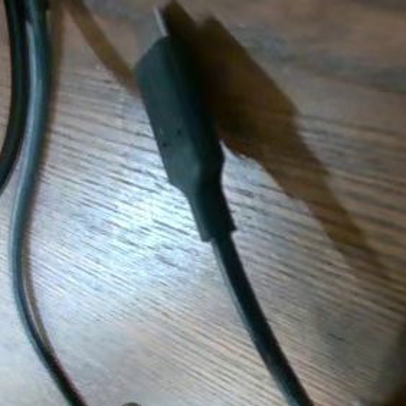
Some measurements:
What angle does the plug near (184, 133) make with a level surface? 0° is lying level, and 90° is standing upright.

10°

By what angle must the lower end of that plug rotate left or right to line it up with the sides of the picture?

Turn it left by 17°

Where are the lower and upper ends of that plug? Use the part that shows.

(216, 240) and (147, 12)

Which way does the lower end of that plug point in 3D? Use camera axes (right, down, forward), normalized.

(0.29, 0.96, -0.04)

